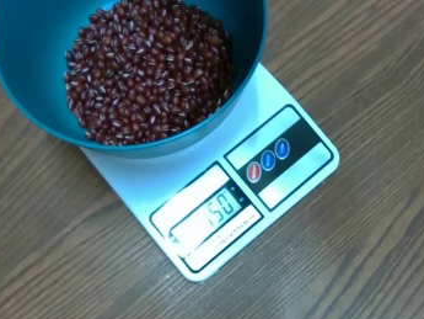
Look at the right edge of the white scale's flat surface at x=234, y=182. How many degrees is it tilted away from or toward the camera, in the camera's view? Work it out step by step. Normal (right, down, forward): [0.01, -0.27, -0.96]
Result: Away by 4°
